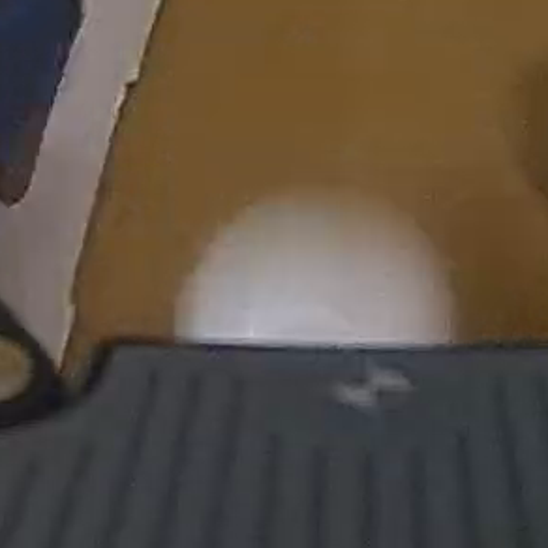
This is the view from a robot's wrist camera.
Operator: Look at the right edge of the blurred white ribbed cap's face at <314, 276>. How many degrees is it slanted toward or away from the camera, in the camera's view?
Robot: away by 3°
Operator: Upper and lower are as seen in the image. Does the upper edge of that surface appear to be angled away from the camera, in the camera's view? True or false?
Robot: true
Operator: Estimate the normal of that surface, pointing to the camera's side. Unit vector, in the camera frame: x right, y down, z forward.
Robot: x=0.02, y=-0.65, z=-0.76
